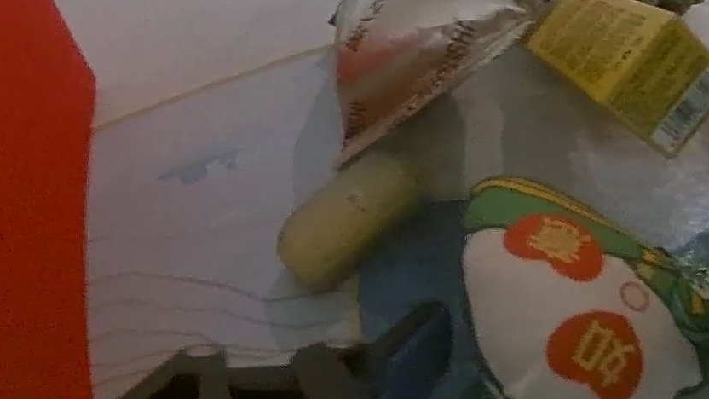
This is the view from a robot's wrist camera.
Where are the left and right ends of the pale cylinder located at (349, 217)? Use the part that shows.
(290, 276) and (410, 159)
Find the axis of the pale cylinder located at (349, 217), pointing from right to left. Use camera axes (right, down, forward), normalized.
[-0.71, 0.66, -0.23]
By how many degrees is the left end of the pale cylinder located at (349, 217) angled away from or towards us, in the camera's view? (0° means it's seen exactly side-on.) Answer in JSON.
{"direction": "towards", "degrees": 12}
